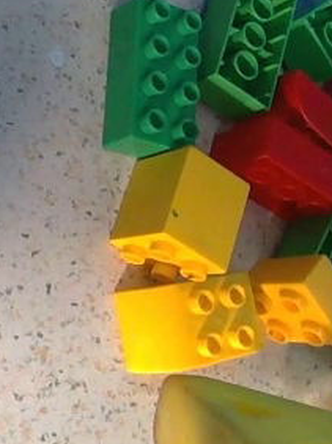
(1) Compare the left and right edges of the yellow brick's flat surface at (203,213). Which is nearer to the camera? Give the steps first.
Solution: Normal (right, down, forward): (0.65, -0.14, -0.74)
Result: Left.
